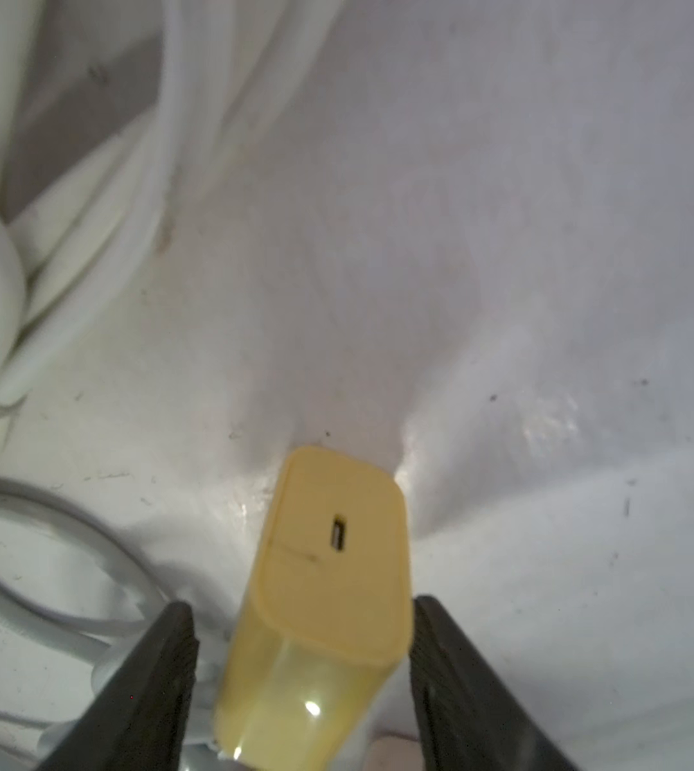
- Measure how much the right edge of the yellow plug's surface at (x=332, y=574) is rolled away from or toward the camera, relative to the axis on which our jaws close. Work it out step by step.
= Normal (right, down, forward): (0.31, -0.78, -0.55)
Line between the fingertips: (0.99, 0.01, 0.11)
Result: Away by 14°
